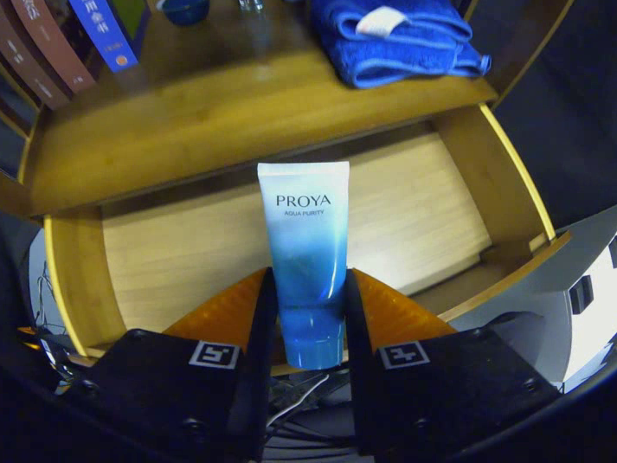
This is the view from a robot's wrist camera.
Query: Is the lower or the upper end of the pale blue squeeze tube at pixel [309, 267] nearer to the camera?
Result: Upper.
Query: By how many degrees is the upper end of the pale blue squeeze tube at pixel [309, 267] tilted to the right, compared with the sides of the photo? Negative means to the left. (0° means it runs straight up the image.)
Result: -4
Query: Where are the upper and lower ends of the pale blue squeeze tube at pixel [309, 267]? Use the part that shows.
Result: [303, 162] and [316, 369]
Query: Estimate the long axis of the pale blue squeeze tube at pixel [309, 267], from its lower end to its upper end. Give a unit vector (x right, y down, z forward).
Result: x=-0.05, y=-0.93, z=-0.37
